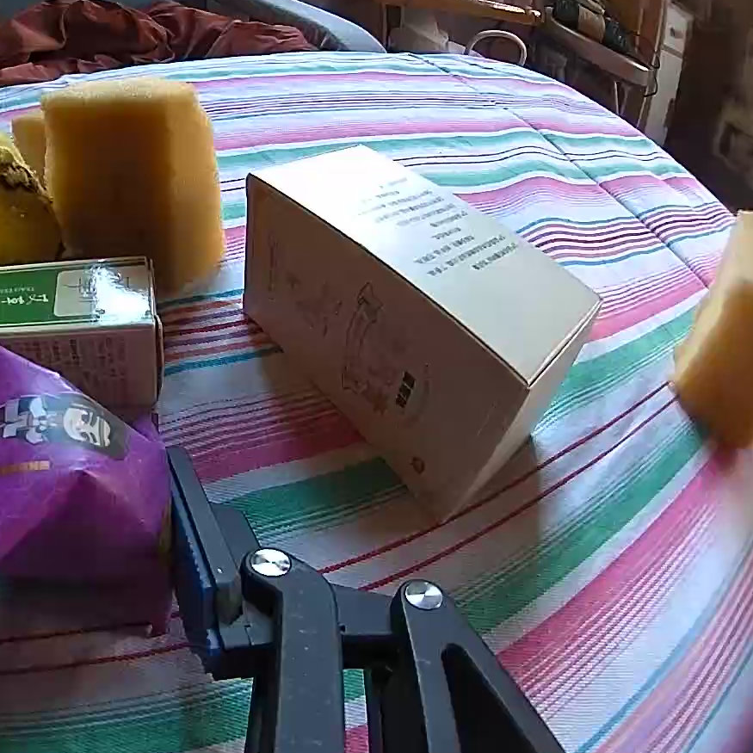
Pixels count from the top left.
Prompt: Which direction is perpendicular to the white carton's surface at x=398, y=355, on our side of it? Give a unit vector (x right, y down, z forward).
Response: x=-0.68, y=0.38, z=-0.63

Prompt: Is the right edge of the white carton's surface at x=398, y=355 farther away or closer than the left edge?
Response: closer

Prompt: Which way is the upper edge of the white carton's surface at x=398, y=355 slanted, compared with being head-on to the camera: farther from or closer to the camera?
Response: closer

